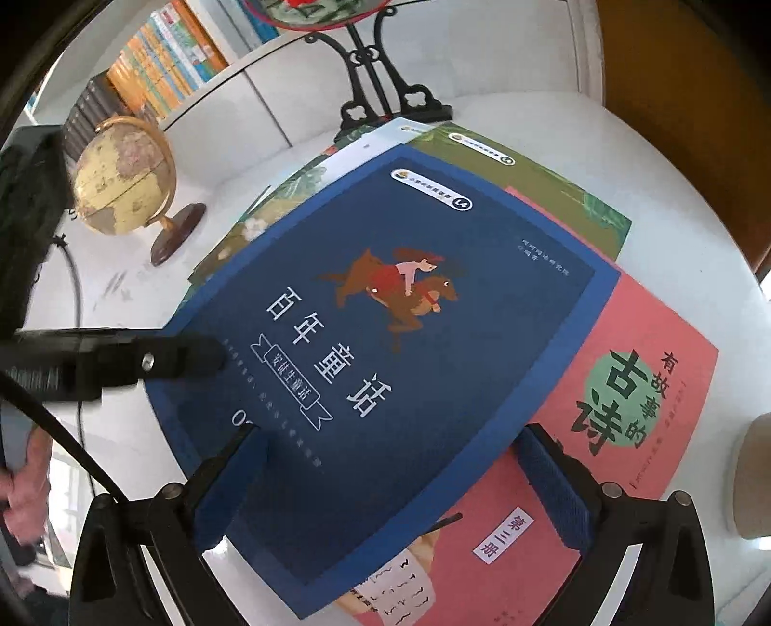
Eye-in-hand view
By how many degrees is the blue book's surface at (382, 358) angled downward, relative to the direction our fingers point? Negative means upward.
-37
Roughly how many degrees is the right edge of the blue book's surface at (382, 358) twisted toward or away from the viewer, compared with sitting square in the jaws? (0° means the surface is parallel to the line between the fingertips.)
7 deg toward the viewer
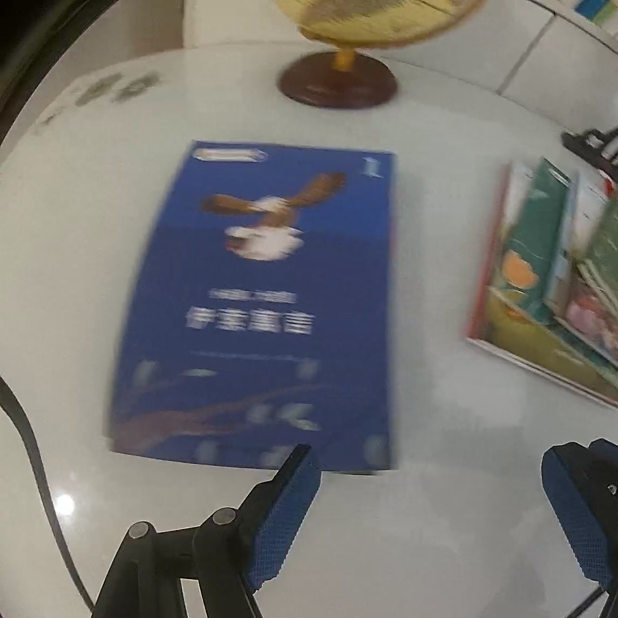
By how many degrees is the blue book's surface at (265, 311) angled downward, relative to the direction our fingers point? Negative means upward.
-31
